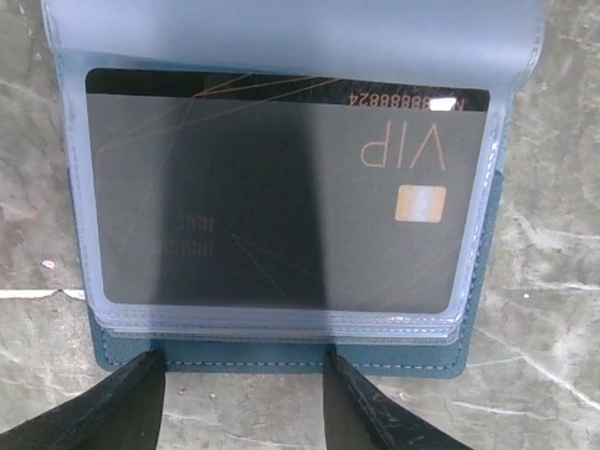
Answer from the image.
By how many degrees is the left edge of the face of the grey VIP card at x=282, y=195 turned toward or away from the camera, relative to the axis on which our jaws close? 1° toward.
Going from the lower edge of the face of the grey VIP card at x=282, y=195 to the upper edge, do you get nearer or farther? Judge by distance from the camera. Nearer.
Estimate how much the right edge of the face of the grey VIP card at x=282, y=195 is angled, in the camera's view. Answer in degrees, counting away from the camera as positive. 2
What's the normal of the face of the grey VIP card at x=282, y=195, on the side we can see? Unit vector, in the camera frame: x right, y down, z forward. [0.07, 0.30, -0.95]
